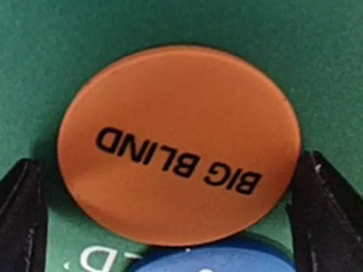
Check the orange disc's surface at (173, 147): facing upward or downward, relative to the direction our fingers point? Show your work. Normal (right, down, forward): x=0.05, y=0.50, z=-0.86
Fingers: x=-0.03, y=-0.76, z=0.65
Result: upward
